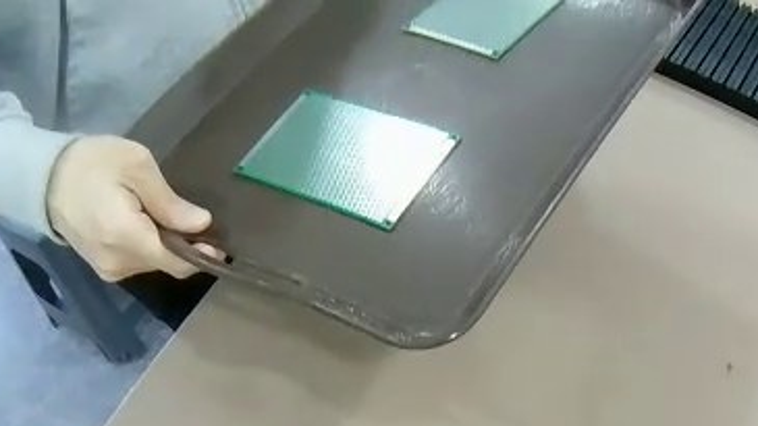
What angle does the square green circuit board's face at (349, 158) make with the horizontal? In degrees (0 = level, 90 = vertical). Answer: 4°
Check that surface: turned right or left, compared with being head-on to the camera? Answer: left
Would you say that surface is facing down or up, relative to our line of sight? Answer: up
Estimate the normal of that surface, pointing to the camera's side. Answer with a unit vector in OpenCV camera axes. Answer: x=-0.17, y=-0.64, z=-0.75
